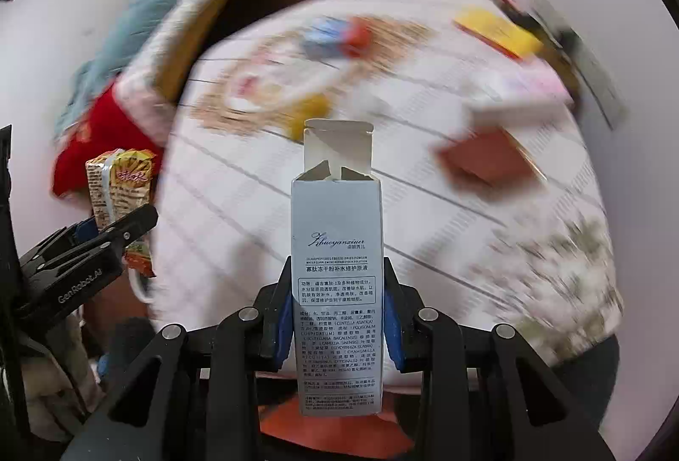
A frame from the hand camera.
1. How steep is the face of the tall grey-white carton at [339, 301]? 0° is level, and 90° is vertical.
22°.
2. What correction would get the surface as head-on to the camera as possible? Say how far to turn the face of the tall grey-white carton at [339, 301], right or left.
Turn it left by 1°.
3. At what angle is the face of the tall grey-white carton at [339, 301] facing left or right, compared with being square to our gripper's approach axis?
0°.
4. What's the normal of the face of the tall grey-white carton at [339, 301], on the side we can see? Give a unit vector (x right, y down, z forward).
x=0.01, y=-0.07, z=-1.00
